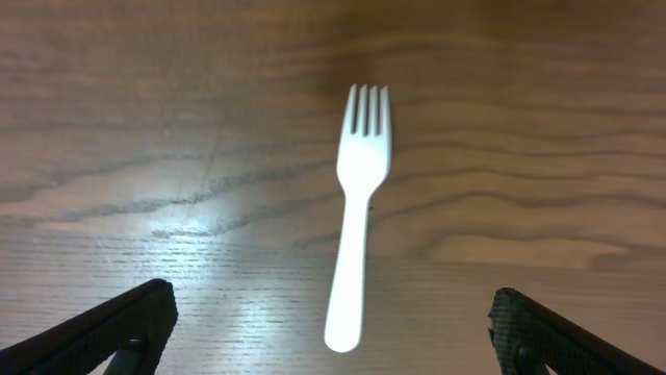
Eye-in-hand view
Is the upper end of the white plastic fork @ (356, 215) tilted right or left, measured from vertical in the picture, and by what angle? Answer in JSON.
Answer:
{"direction": "right", "degrees": 6}
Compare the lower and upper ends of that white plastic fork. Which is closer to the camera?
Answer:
Upper.
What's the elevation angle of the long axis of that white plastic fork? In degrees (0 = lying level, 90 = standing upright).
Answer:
4°.
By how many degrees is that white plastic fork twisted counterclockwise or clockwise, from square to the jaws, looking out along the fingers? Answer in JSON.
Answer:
{"direction": "clockwise", "degrees": 4}
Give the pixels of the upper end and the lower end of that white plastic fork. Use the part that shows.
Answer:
(371, 86) and (340, 352)
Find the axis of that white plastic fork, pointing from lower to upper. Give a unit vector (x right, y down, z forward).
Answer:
(0.08, -0.92, -0.38)
